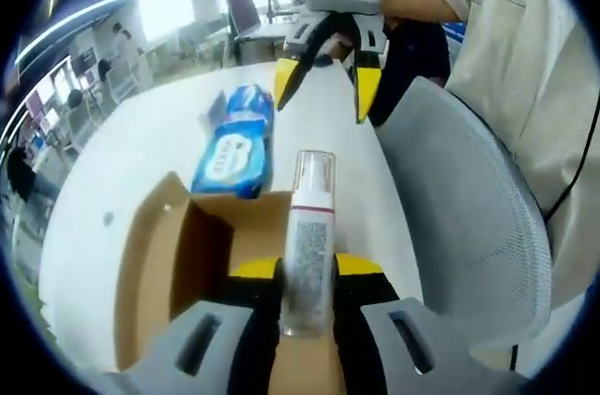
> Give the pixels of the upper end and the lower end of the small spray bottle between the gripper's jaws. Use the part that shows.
315,151 and 302,336
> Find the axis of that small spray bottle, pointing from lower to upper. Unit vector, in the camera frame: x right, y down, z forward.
(0.09, -0.92, 0.37)
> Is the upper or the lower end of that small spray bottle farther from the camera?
The upper end
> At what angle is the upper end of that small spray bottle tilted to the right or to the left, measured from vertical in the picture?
4 degrees to the right
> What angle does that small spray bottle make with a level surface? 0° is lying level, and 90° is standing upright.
9 degrees
